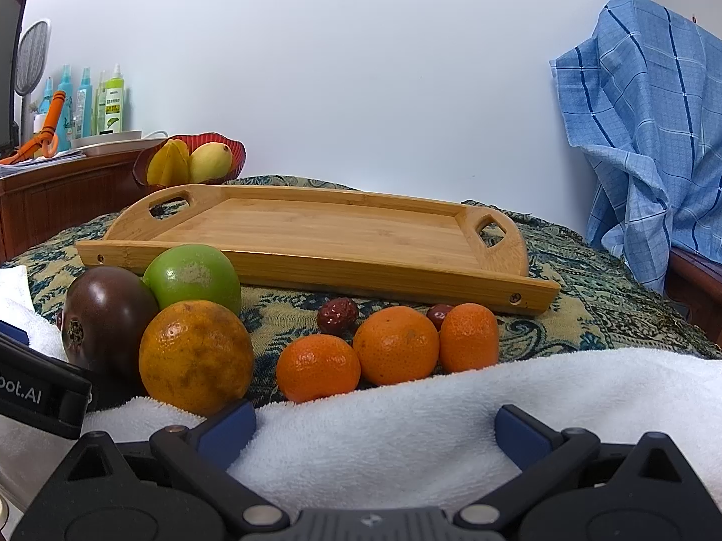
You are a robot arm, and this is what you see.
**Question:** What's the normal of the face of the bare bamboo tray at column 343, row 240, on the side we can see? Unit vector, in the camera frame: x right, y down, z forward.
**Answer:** x=0.07, y=-0.94, z=-0.34

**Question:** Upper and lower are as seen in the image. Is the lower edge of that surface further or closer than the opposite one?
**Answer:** Closer

